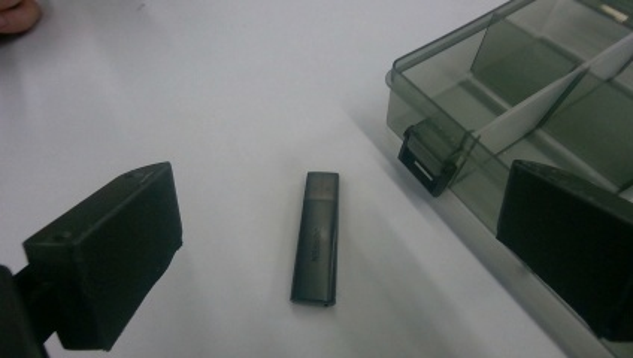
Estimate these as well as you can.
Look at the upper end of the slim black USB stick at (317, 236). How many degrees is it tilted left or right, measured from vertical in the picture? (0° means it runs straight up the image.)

4 deg right.

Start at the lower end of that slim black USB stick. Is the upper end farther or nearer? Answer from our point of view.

Farther.

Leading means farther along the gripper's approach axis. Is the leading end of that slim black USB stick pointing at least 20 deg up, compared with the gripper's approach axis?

Yes.

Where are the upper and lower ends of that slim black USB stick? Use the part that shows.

(321, 172) and (313, 304)

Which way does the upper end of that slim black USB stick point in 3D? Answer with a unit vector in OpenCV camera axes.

x=0.06, y=-0.87, z=0.49

